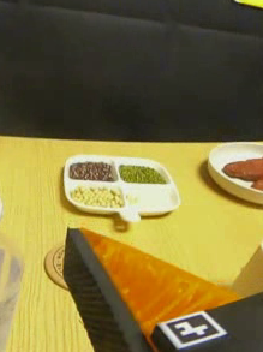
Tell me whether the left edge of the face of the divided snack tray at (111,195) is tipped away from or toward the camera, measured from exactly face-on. Toward the camera
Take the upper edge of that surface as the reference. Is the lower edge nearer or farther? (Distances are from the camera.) Nearer
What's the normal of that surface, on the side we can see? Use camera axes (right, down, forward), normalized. [0.20, -0.85, -0.49]
